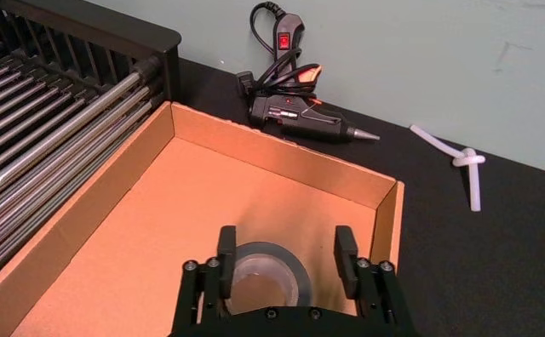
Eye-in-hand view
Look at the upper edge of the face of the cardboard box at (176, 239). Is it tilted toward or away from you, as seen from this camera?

away

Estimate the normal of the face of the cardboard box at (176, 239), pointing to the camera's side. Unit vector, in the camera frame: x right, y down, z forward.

[0.11, -0.64, -0.76]

